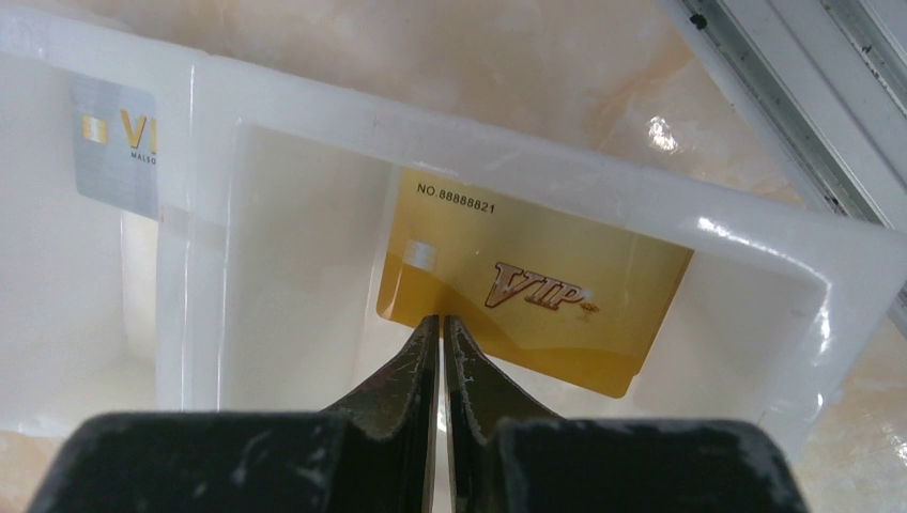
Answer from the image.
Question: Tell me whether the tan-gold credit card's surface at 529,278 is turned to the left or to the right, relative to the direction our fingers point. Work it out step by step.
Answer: Normal (right, down, forward): [-0.27, 0.28, -0.92]
Fingers: [0.00, -0.76, 0.65]
Result: Left

